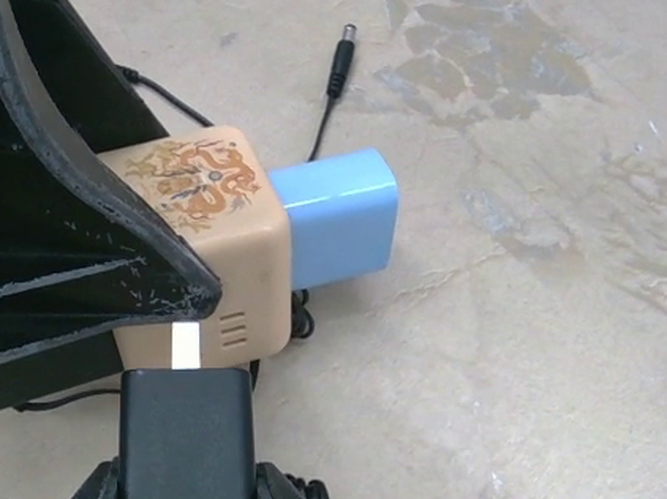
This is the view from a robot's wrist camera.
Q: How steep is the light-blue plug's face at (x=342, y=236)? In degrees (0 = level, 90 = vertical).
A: 69 degrees
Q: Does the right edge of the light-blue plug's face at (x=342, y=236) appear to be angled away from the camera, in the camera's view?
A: Yes
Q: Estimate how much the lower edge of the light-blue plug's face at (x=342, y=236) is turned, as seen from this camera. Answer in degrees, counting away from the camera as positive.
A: 41
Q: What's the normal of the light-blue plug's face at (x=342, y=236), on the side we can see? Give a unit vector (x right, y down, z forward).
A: (0.36, 0.62, -0.69)
